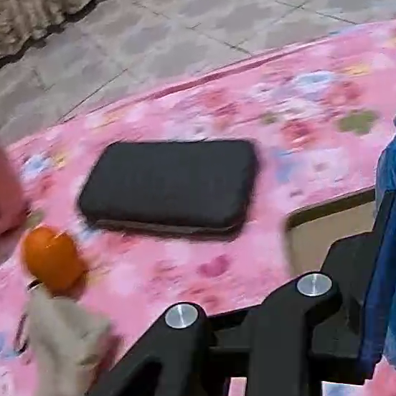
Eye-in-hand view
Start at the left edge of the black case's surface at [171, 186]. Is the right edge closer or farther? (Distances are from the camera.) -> closer
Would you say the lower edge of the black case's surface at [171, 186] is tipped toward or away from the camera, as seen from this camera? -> toward
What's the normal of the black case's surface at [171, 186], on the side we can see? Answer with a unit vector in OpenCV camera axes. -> x=-0.39, y=-0.61, z=-0.69
